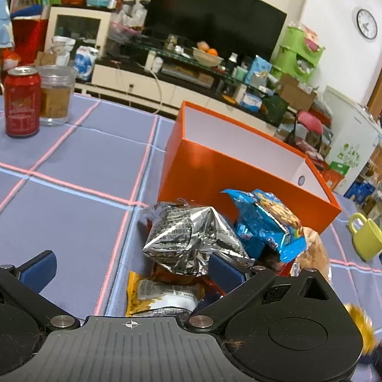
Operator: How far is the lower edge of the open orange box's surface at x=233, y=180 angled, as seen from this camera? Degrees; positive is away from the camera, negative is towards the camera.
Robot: 36
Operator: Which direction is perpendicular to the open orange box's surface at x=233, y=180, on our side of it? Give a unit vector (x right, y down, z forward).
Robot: (-0.03, 0.61, -0.79)
